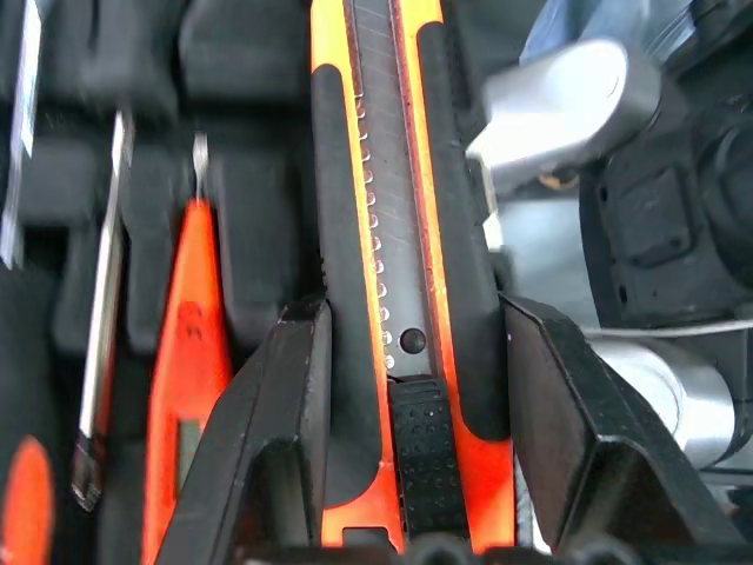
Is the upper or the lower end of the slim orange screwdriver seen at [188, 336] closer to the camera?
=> Lower.
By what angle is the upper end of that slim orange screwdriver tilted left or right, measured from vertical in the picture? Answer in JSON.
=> {"direction": "right", "degrees": 7}
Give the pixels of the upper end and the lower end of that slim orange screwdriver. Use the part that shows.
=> [212, 136] and [163, 562]
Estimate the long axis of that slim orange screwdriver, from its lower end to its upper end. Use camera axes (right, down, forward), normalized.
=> [-0.01, -0.95, 0.31]
